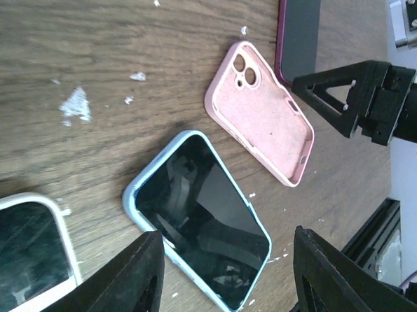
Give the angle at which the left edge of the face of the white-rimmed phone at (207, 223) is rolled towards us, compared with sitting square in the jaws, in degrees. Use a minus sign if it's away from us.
46

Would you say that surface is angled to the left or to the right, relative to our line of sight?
Right

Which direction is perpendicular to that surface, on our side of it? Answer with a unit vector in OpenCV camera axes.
x=0.66, y=0.05, z=-0.75

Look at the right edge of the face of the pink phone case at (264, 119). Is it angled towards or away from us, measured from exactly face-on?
Away

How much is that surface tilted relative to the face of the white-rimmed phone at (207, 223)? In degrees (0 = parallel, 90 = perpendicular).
2°

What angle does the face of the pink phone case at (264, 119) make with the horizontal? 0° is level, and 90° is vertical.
2°

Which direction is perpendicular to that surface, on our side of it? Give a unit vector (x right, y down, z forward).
x=0.64, y=0.05, z=-0.77

